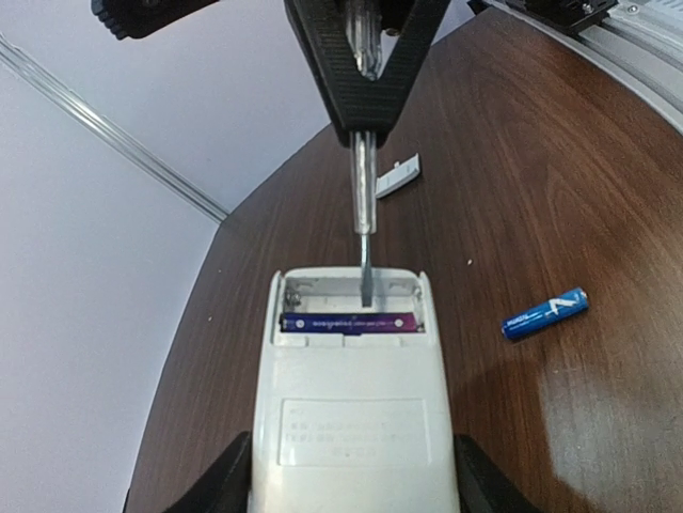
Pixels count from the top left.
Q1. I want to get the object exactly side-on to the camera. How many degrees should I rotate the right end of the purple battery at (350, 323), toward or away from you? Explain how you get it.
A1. Ends: right (419, 321); left (280, 324)
Axis, left to right (right, down, forward): (1.00, -0.01, 0.03)
Result: turn it 3 degrees toward me

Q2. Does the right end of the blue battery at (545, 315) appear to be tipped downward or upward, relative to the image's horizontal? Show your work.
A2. Ends: right (586, 295); left (503, 334)
Result: up

